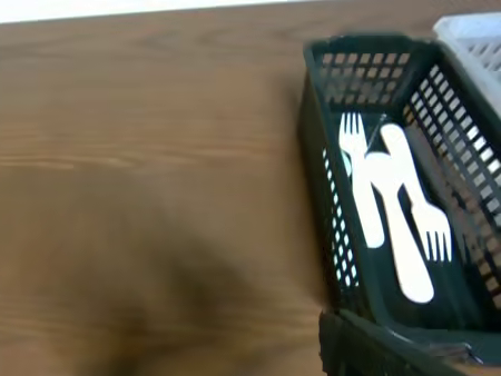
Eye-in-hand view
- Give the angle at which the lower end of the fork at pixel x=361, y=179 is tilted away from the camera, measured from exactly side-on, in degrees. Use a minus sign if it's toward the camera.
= -40
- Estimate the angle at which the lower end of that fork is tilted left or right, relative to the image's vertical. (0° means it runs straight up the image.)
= 12° right.
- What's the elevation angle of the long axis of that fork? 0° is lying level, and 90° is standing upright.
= 1°.
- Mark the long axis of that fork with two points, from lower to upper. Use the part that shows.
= x=375, y=247 and x=347, y=113
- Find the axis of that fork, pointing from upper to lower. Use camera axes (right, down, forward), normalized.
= (-0.01, 0.77, -0.63)
